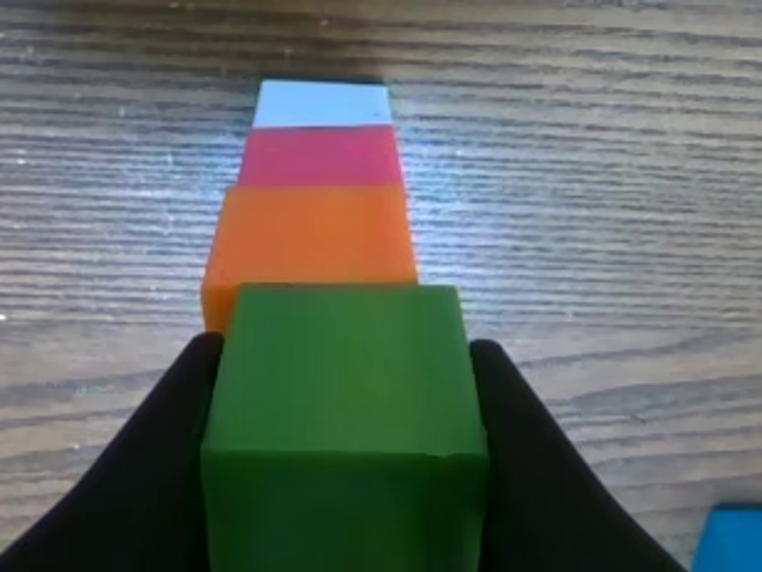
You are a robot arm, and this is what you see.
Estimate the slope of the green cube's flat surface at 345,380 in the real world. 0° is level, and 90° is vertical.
81°
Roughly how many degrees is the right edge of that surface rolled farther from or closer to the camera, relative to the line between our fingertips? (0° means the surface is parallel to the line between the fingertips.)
1° closer to the camera
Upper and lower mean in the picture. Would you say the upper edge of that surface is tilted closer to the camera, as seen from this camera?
No
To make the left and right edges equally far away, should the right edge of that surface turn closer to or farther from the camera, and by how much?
Turn it 1° closer to the camera
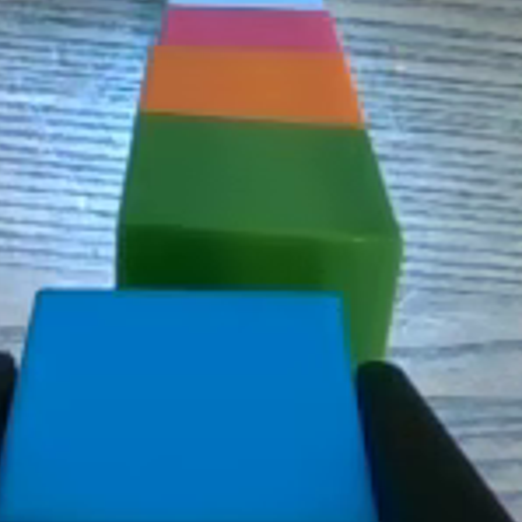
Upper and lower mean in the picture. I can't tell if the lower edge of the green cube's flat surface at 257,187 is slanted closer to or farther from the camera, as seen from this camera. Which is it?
Closer to the camera
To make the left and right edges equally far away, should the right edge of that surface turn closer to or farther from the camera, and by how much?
Turn it 6° closer to the camera
